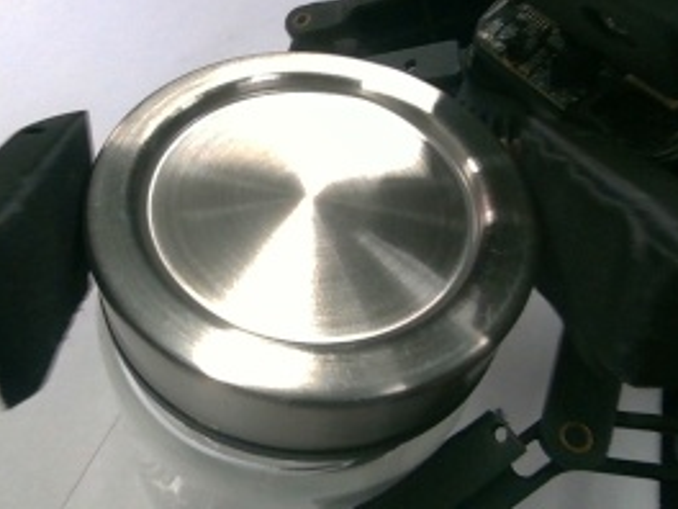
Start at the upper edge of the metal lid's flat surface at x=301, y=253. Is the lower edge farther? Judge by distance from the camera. No.
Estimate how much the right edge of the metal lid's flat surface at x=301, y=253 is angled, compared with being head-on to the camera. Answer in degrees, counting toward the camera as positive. -3
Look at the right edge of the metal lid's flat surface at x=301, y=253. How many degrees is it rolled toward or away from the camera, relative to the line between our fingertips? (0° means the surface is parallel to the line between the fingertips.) 0°.
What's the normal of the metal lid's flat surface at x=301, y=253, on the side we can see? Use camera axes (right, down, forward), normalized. [0.10, -0.48, -0.87]
